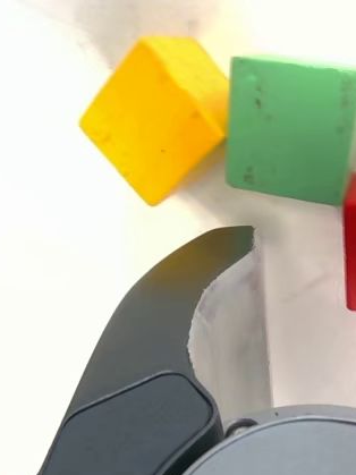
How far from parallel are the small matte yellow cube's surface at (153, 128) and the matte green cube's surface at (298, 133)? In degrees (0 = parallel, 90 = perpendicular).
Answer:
0 deg.
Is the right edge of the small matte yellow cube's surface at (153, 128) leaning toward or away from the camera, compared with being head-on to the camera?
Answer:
Toward the camera.
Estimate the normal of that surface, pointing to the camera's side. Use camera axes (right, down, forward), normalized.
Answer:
x=-0.43, y=0.37, z=-0.83
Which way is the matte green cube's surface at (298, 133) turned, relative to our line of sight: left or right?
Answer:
Left.
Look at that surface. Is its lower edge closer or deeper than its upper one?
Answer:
Deeper.
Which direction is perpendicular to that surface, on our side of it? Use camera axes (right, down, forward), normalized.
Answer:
x=-0.43, y=0.36, z=-0.83
